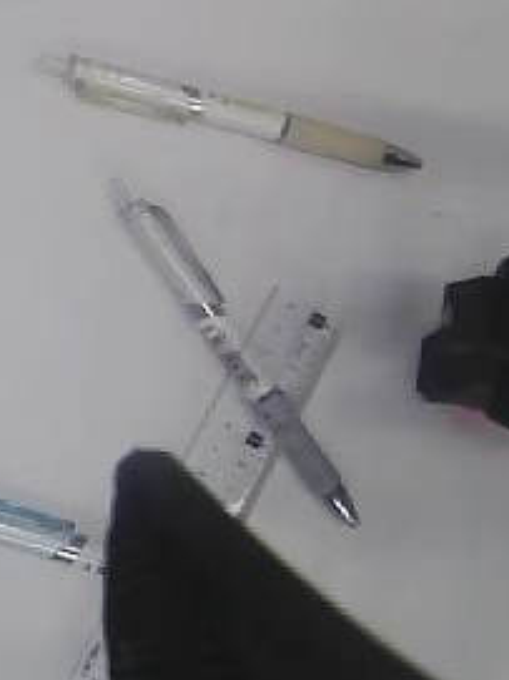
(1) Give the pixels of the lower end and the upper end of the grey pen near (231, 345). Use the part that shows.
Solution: (352, 528) and (119, 178)
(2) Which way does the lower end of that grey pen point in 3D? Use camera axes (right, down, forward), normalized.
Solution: [0.53, 0.84, 0.09]
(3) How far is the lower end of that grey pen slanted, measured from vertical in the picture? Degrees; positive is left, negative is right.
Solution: -34
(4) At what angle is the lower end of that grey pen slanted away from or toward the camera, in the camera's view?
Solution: 5 degrees away
